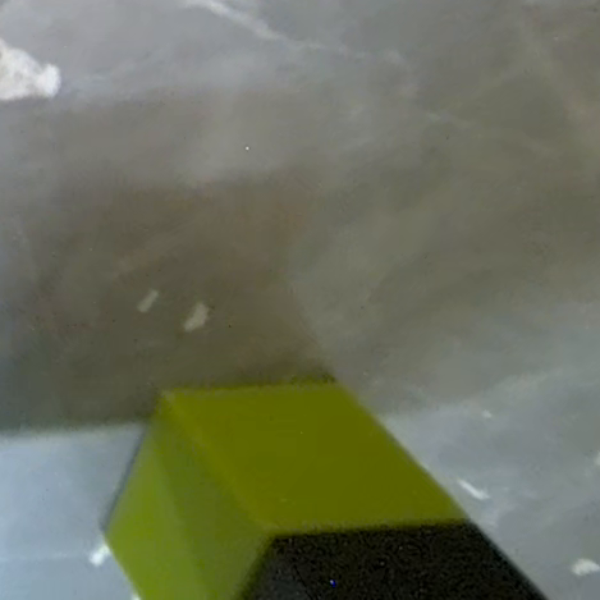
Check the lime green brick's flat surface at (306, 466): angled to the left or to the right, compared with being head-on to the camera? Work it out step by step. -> Normal (right, down, forward): x=0.37, y=-0.72, z=-0.59
Result: Right.
